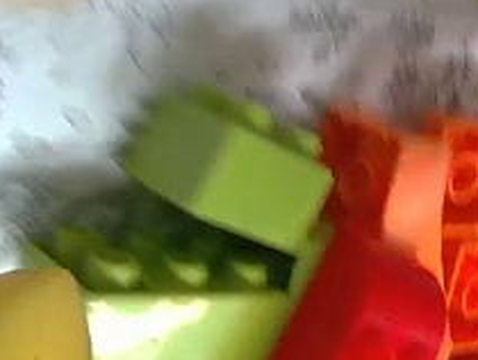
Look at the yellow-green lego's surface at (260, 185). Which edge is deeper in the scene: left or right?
Right
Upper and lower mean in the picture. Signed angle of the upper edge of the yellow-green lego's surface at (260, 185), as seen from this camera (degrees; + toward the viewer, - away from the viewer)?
21
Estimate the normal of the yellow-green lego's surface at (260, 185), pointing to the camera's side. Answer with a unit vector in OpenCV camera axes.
x=0.52, y=0.29, z=-0.80
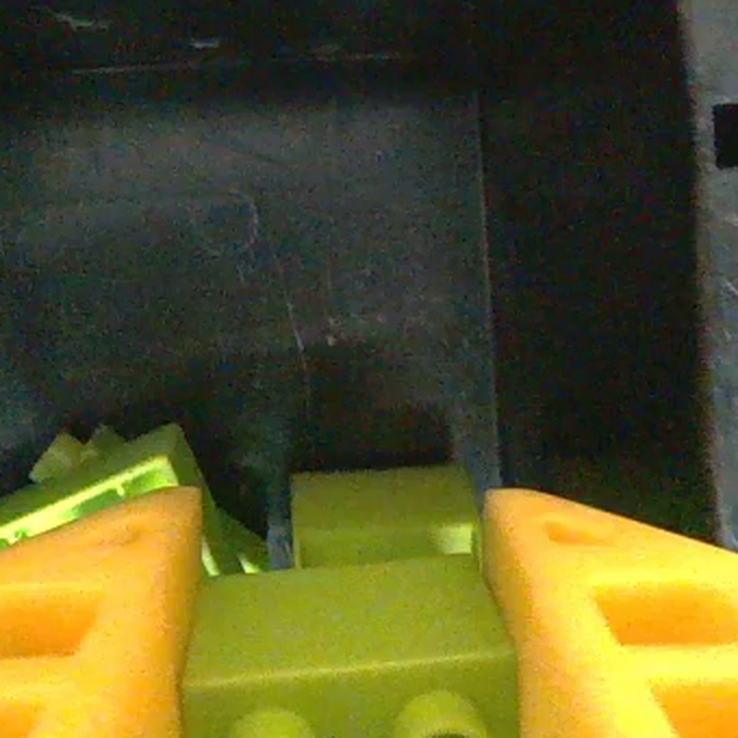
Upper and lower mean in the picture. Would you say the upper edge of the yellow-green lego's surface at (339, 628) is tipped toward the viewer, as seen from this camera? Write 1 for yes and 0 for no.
0
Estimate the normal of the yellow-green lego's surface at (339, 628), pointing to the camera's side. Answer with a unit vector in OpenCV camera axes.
x=-0.04, y=-0.96, z=-0.27
